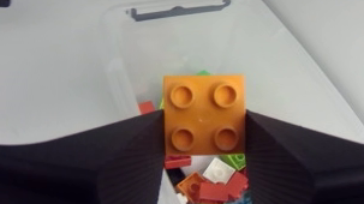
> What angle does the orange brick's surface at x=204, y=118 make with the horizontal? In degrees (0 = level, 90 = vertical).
37 degrees
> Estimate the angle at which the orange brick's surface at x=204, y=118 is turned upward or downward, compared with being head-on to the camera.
5 degrees down
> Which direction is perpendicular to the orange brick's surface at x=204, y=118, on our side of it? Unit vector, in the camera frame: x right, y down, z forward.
(-0.09, 0.02, -1.00)
